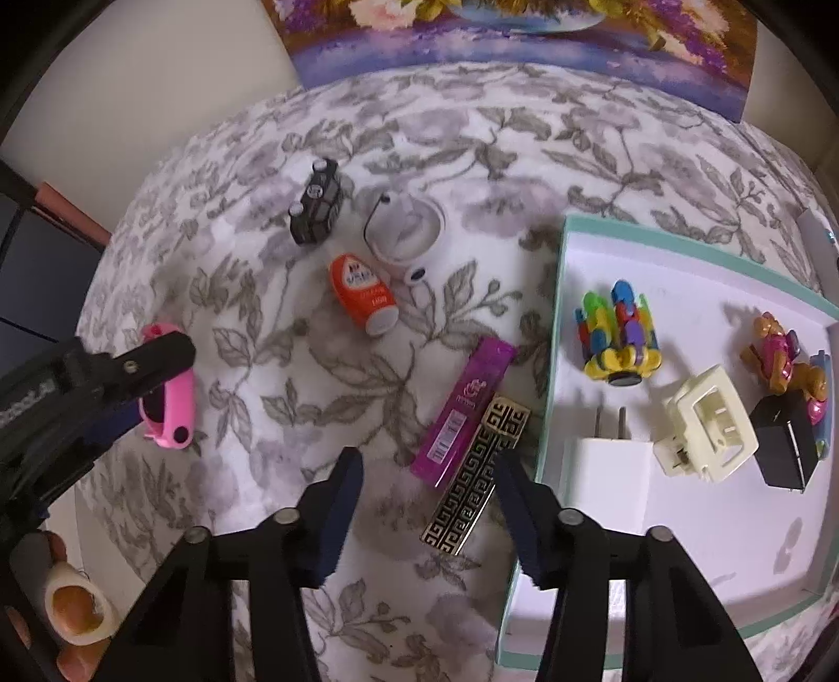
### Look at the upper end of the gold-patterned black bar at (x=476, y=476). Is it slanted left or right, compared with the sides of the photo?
Right.

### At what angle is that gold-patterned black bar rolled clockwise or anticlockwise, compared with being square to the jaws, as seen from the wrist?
25 degrees clockwise.

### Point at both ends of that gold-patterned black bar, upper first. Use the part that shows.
(x=509, y=399) and (x=439, y=552)

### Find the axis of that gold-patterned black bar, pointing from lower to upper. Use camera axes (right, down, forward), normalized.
x=0.40, y=-0.90, z=0.19

